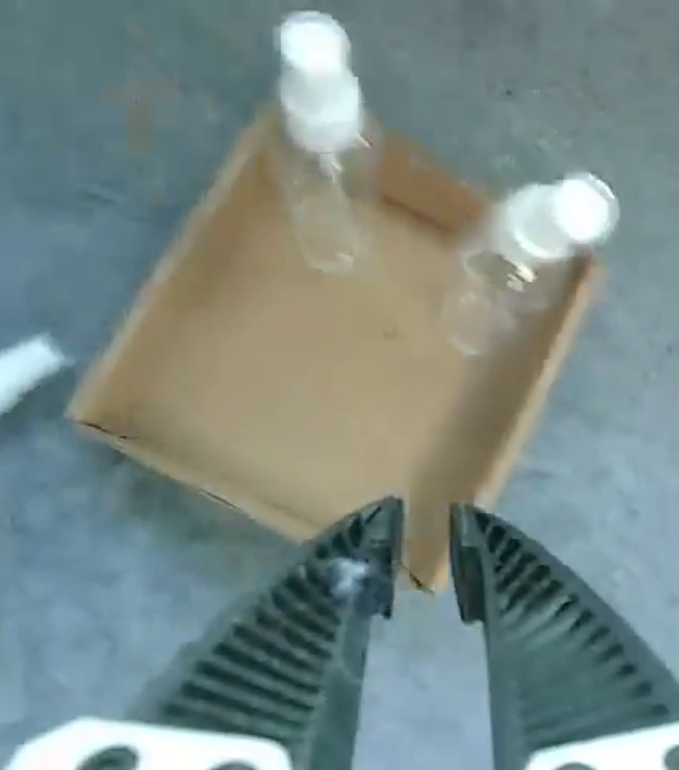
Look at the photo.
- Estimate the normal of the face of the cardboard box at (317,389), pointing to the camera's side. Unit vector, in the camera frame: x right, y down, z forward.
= x=-0.03, y=-0.17, z=-0.99
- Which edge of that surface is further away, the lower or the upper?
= Upper.
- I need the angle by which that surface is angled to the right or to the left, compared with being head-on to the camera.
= Left by 3 degrees.
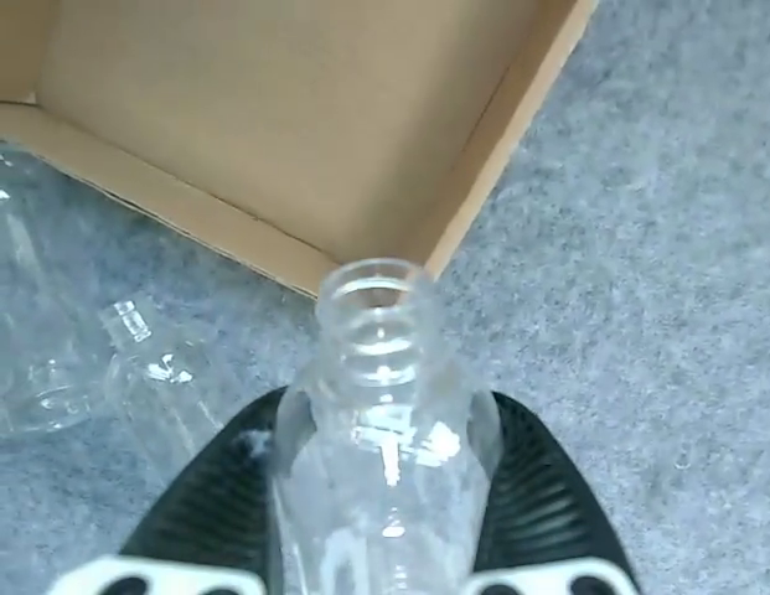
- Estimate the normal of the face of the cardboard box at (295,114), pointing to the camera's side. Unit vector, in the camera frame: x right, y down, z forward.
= x=-0.02, y=0.30, z=-0.96
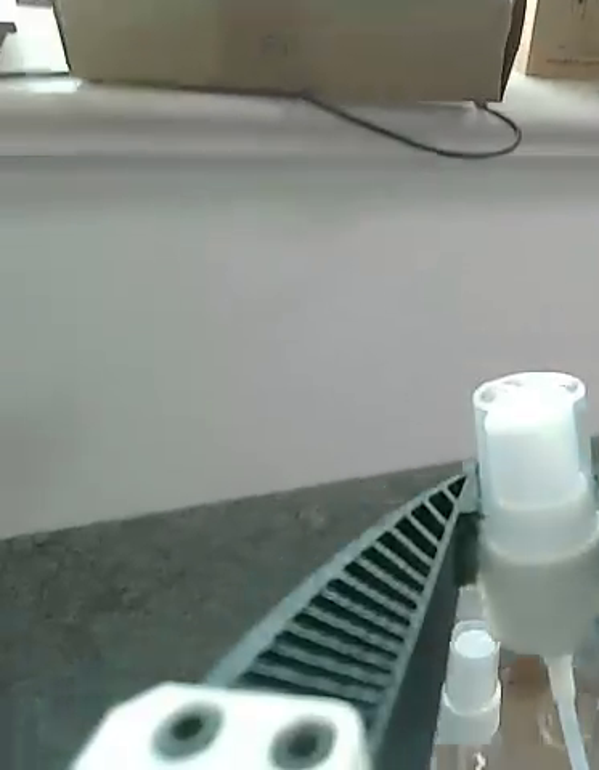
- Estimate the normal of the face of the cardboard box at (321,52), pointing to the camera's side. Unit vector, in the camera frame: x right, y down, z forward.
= x=-0.02, y=0.74, z=-0.67
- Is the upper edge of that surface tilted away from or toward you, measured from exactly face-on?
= Toward.
